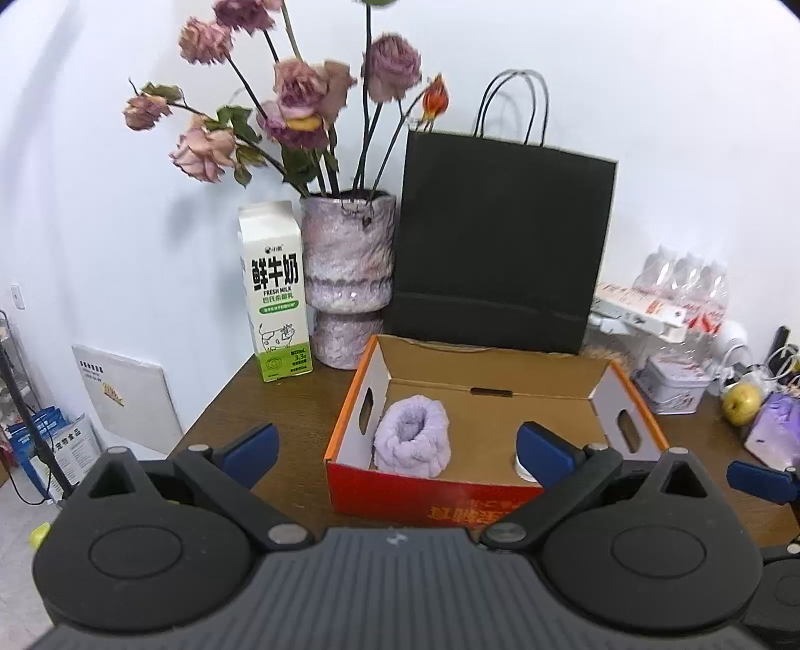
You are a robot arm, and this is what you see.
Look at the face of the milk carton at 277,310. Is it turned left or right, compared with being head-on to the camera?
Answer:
Right
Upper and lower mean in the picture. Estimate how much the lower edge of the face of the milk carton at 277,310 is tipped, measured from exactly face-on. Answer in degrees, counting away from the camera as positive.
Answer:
21
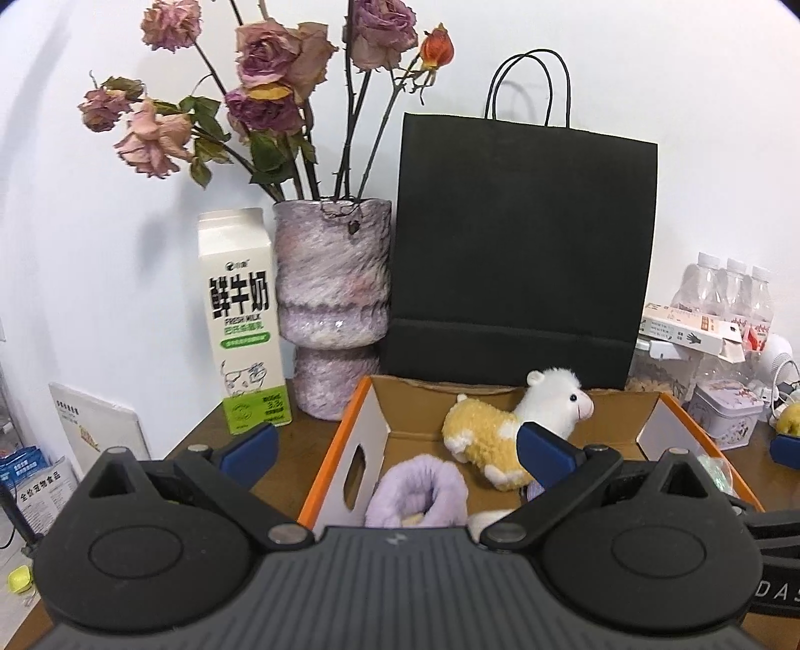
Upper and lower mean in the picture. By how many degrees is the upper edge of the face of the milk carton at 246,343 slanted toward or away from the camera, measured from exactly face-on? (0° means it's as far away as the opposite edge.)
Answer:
Toward the camera by 19 degrees
